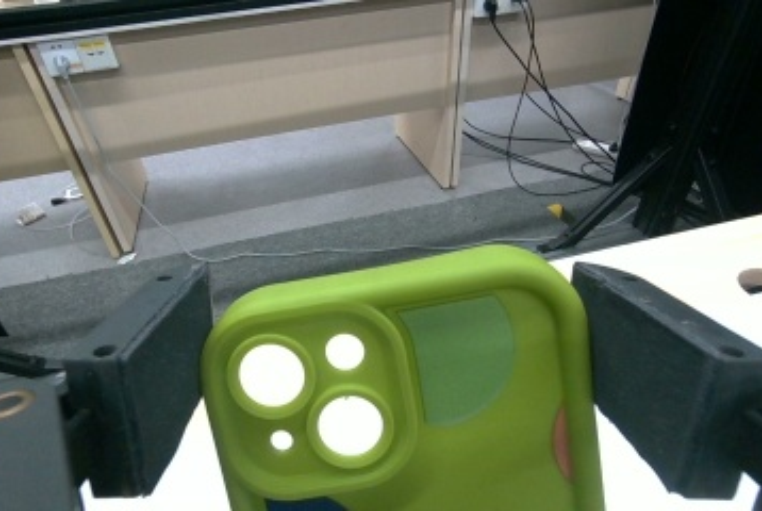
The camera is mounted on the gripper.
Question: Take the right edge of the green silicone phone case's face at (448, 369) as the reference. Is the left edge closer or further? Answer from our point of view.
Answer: Closer.

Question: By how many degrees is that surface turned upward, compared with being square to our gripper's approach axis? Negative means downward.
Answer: 9

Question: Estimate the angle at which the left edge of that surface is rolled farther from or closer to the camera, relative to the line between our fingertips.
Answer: Closer by 1°.

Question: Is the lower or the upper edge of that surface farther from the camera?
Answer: Lower.

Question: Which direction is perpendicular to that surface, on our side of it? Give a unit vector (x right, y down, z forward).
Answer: (0.08, 0.15, -0.99)

